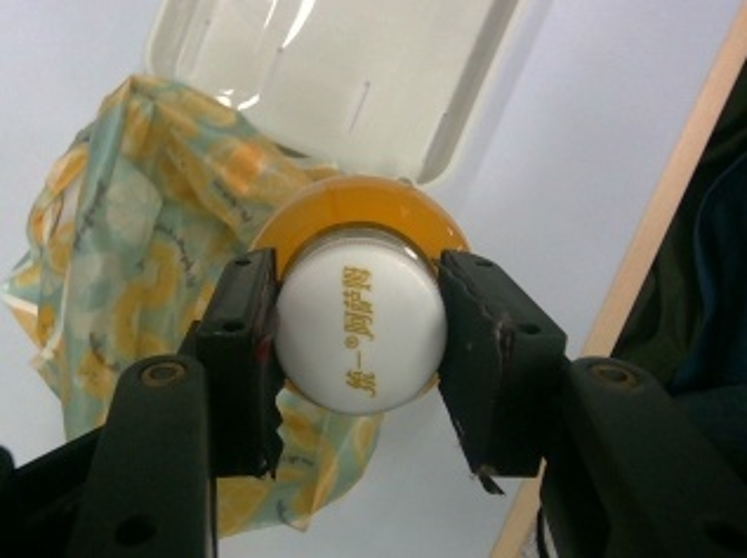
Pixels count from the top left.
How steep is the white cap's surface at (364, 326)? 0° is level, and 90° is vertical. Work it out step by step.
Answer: Normal (right, down, forward): (0.05, 0.21, -0.98)
Up: (-0.02, 0.11, -0.99)
Result: 7 deg.
